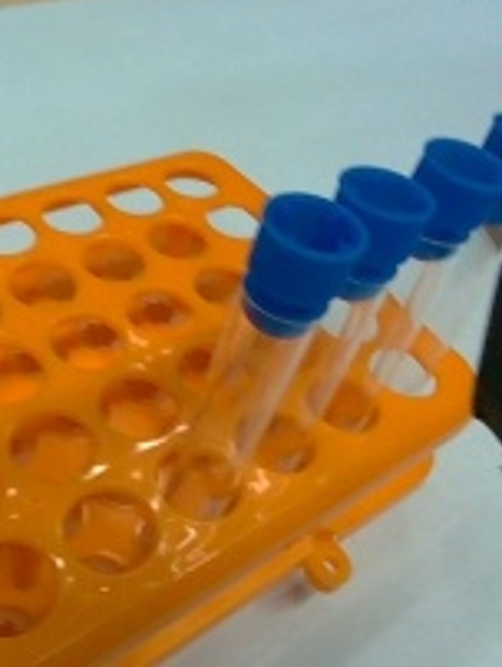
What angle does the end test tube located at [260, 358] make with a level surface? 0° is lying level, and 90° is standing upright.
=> 88°
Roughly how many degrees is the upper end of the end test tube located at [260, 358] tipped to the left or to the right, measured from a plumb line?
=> to the right by 1°
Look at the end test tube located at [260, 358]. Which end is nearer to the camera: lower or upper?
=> the upper end
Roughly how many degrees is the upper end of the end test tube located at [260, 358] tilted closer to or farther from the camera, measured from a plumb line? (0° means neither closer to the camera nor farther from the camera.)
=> closer to the camera by 1°
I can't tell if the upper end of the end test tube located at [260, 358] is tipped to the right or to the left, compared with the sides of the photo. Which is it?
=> to the right
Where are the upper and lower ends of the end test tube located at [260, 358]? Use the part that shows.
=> [329, 201] and [190, 517]
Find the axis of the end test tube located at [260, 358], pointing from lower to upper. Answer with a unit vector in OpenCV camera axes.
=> [0.27, -0.65, -0.71]
